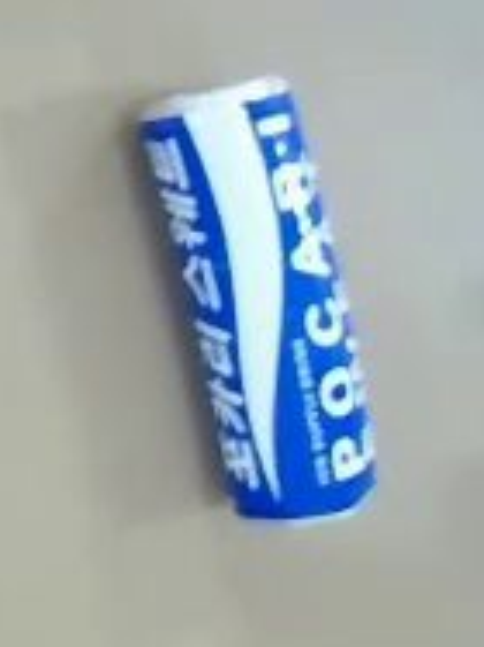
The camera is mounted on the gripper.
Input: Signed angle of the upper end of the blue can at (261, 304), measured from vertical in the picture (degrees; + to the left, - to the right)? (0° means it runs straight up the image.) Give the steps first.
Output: Ends: upper (203, 90); lower (302, 522)
Result: 13
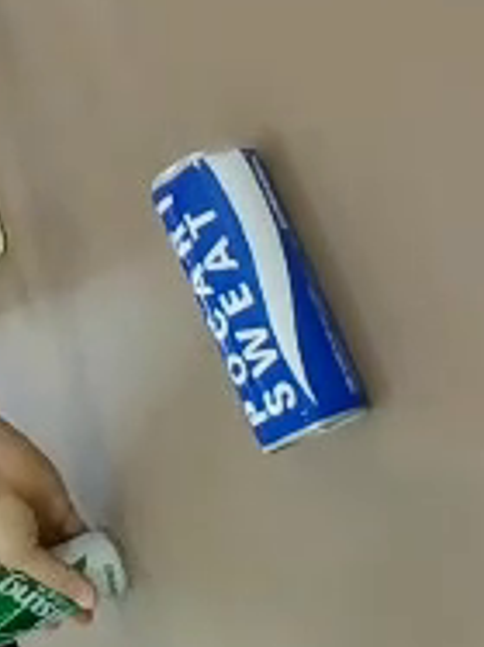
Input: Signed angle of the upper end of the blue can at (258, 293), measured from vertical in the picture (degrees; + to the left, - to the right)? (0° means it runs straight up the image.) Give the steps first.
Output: Ends: upper (198, 154); lower (316, 432)
Result: 23
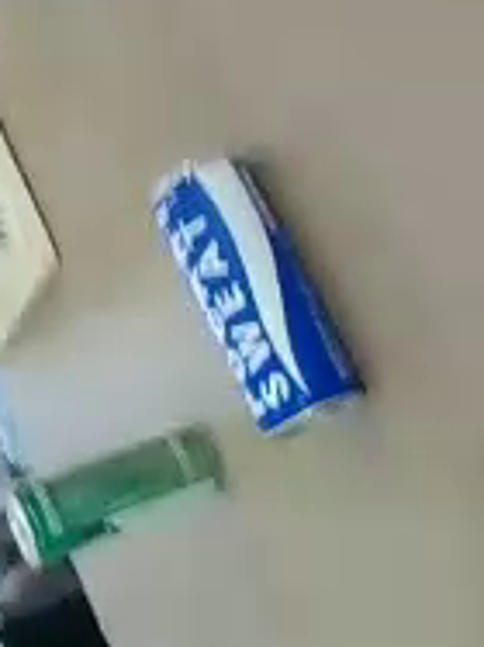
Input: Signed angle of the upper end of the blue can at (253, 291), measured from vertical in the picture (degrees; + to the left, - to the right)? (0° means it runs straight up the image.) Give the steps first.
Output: Ends: upper (186, 165); lower (317, 417)
Result: 27
